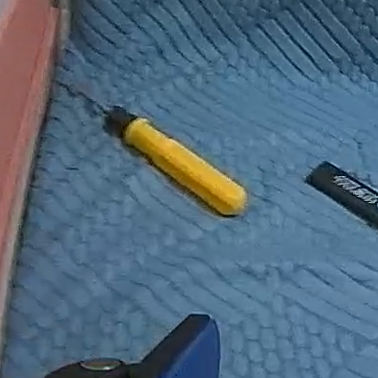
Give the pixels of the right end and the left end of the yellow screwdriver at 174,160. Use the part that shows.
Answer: 243,210 and 105,109
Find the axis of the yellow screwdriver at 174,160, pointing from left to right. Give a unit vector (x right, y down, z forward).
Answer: x=0.74, y=0.54, z=-0.40
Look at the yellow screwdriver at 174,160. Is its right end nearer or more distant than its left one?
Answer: Nearer
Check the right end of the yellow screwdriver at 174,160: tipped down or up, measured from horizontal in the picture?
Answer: Down
